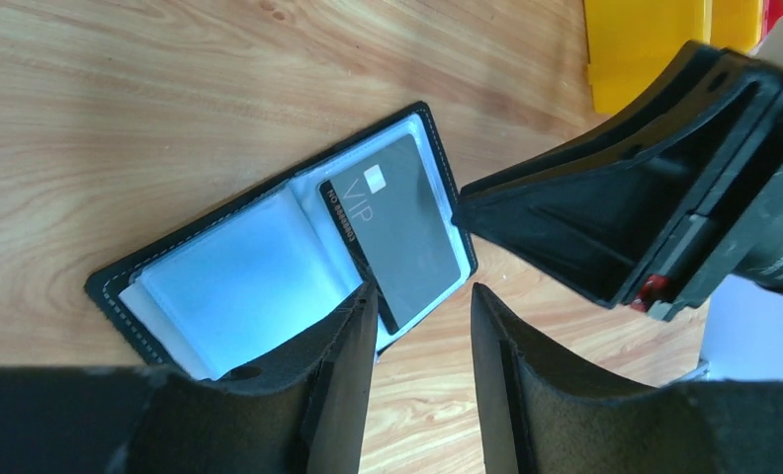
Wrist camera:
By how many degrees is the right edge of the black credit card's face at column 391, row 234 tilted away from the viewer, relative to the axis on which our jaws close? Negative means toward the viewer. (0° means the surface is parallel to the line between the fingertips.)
41
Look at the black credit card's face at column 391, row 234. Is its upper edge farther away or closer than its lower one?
Closer
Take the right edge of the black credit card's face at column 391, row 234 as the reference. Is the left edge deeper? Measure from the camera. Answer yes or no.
No
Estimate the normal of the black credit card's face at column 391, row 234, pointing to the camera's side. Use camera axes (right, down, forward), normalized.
x=0.60, y=0.15, z=-0.78
